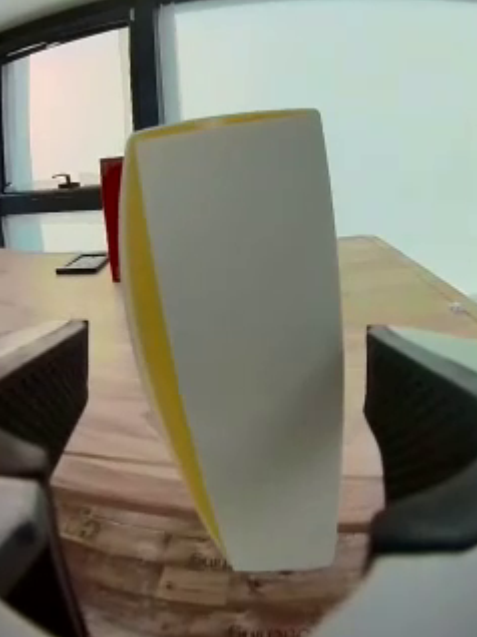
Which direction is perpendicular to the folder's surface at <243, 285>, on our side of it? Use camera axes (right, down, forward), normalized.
[-0.03, 0.46, -0.89]
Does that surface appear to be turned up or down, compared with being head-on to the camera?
Down
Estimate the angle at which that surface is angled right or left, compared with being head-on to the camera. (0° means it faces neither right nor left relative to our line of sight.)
0 degrees
